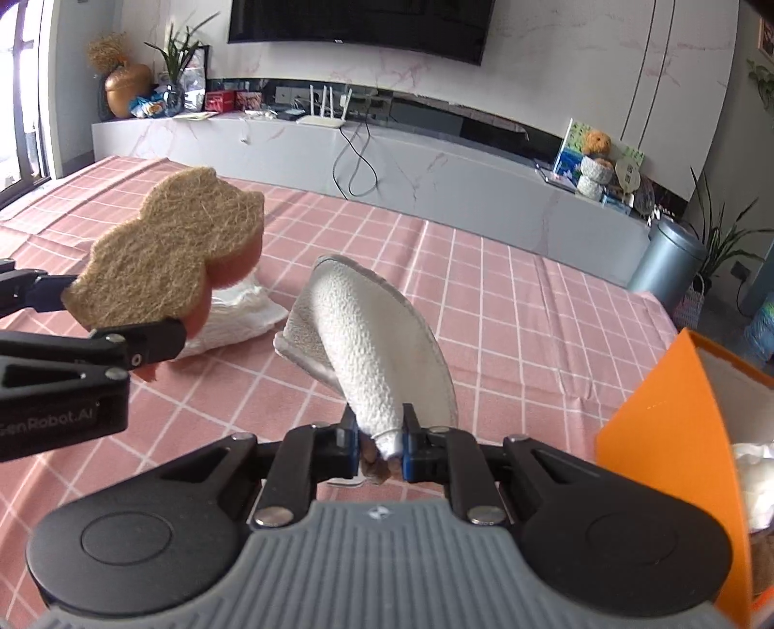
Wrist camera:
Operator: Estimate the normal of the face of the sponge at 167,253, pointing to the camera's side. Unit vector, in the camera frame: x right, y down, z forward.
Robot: [0.25, -0.45, -0.86]
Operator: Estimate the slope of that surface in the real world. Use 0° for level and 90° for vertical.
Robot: 23 degrees.
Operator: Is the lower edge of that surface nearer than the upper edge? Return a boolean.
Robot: True
